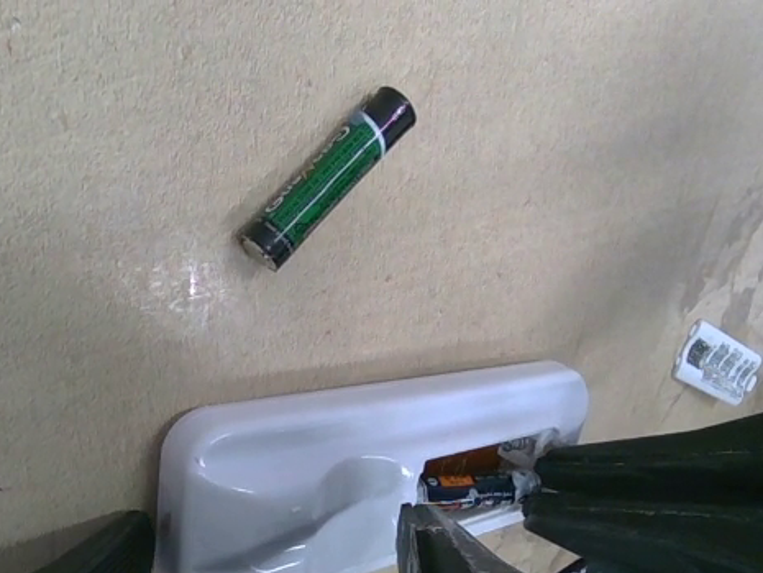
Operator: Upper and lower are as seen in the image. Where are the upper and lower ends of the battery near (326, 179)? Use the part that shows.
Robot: (404, 97) and (253, 256)
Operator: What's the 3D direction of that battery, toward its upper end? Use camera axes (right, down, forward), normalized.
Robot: (0.64, -0.70, 0.31)
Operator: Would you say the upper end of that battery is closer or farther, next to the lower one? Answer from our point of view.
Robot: Farther
